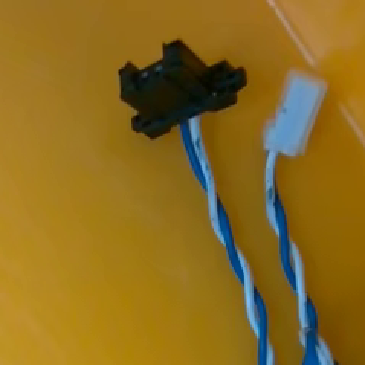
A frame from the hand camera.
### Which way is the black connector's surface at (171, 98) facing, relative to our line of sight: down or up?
Down

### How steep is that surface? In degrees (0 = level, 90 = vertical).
71 degrees

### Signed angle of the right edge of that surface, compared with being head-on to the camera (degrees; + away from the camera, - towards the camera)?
8

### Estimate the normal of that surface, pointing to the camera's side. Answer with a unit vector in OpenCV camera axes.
[0.09, 0.86, -0.51]

